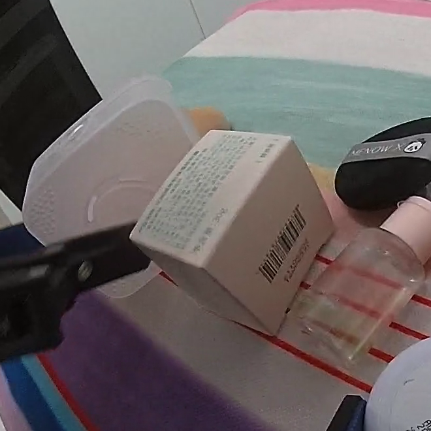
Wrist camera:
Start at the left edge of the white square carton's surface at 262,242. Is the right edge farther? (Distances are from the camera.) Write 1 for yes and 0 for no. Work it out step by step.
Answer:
Normal (right, down, forward): x=0.64, y=0.18, z=-0.74
Result: 1
